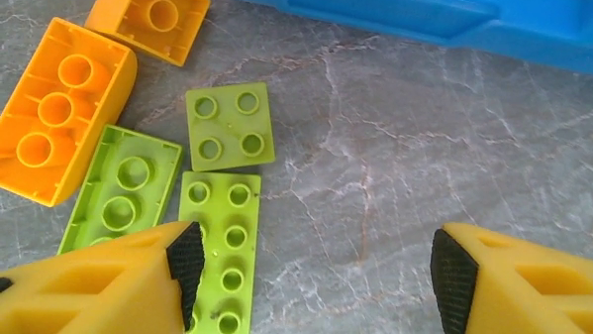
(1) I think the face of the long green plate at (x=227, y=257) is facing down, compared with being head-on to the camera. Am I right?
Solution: Yep.
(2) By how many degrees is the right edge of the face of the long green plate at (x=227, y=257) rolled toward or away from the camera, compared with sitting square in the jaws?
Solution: 5 degrees away.
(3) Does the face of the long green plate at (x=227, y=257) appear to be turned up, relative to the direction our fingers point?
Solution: Yep.
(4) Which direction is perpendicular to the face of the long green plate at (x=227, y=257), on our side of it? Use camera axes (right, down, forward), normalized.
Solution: [0.02, 0.08, -1.00]
